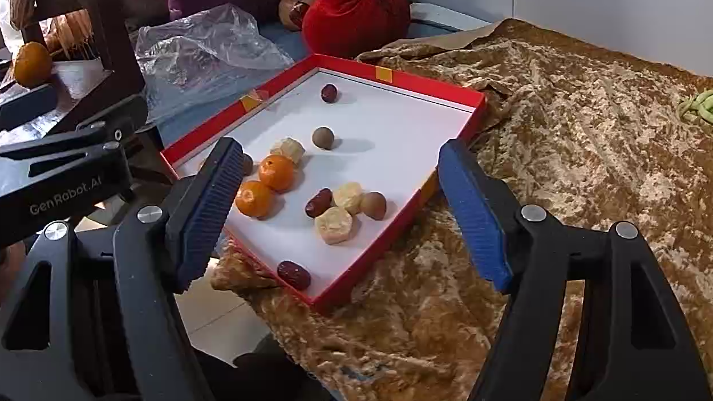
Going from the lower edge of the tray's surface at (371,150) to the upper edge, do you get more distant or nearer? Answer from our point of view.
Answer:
more distant
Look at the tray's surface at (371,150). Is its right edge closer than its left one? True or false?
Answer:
true
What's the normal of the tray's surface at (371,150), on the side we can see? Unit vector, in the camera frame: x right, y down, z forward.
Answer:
x=-0.16, y=-0.61, z=-0.77
